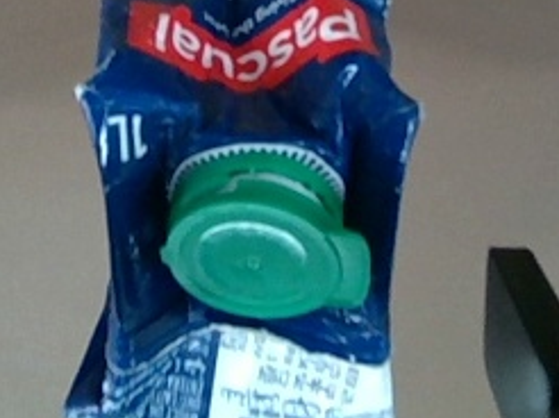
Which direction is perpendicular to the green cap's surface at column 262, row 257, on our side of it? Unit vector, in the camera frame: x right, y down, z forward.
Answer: (-0.12, 0.73, -0.67)
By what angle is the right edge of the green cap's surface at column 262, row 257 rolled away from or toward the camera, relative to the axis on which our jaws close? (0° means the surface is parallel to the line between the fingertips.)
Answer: 7 degrees toward the camera
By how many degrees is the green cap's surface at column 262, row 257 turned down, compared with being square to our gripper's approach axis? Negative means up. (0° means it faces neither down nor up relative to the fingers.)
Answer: 24
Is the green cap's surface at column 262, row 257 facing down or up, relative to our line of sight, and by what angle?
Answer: 51 degrees down
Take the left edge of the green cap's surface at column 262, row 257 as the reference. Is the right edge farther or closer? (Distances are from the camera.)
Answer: Closer
